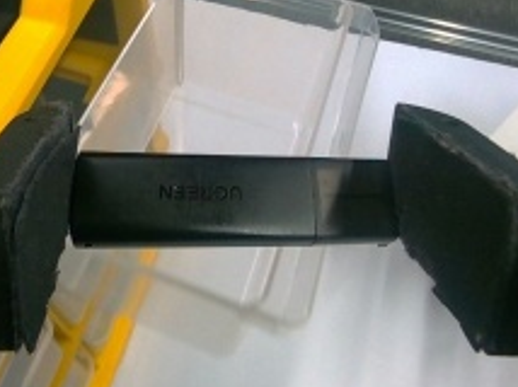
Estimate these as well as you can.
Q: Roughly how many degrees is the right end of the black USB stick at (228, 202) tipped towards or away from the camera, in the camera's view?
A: away by 4 degrees
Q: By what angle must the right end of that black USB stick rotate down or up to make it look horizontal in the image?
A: 0 degrees
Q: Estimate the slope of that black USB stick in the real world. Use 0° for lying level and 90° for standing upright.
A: 1 degree
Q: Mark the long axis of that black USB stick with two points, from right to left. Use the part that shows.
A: (393, 200) and (71, 203)
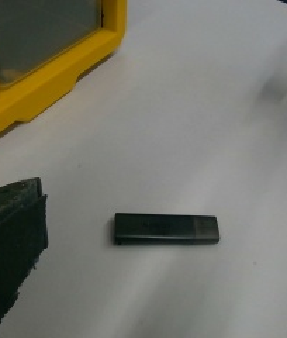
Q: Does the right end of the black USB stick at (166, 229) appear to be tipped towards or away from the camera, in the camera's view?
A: away
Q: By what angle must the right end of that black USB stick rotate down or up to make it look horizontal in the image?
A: turn it up by 2 degrees
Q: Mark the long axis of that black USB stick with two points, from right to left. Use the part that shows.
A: (218, 231) and (115, 227)
